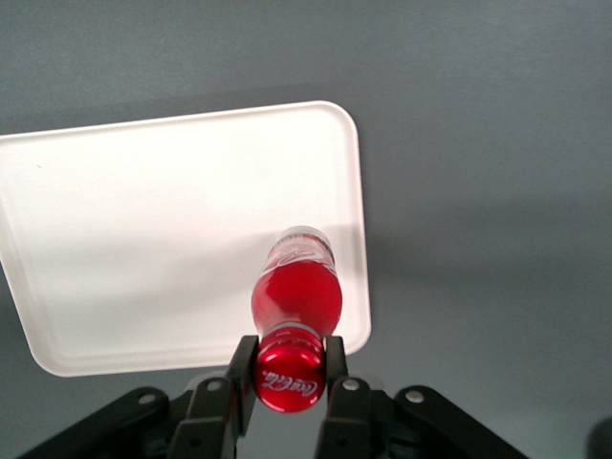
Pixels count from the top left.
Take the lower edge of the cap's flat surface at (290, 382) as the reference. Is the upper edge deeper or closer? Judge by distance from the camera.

closer

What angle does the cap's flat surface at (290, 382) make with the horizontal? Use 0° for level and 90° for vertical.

9°

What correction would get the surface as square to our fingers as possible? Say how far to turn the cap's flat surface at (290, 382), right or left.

turn it left by 2°

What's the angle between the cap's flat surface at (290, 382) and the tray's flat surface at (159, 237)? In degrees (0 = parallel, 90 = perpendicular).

9°

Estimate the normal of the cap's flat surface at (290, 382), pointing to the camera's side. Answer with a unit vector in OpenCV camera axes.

[0.02, 0.09, -1.00]

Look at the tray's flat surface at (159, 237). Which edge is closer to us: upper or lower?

upper

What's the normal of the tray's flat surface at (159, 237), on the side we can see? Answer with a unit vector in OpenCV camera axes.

[-0.01, 0.24, -0.97]

